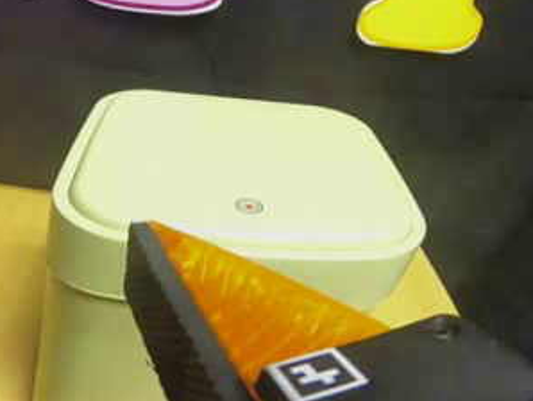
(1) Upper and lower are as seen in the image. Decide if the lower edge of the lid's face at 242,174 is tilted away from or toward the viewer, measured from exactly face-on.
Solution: toward
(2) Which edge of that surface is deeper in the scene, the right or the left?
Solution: right
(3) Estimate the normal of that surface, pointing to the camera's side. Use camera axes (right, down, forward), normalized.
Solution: [0.22, -0.82, -0.52]
